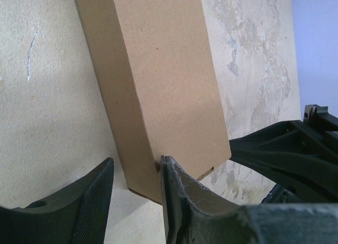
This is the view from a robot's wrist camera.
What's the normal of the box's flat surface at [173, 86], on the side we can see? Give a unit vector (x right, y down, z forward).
(0.68, -0.02, -0.74)
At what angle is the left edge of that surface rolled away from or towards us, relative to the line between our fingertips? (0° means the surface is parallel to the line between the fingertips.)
towards by 37°
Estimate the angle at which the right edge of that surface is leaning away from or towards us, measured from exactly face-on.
away by 44°
